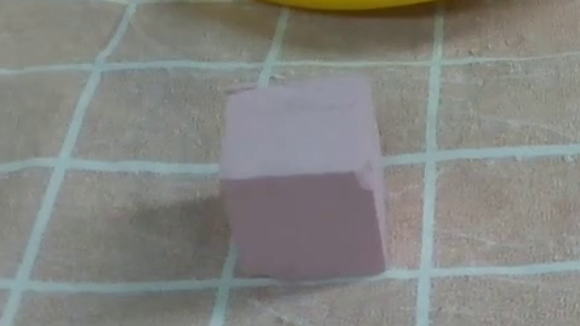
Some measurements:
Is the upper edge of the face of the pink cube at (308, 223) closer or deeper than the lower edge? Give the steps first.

Normal (right, down, forward): x=-0.10, y=0.67, z=-0.74
Result: closer

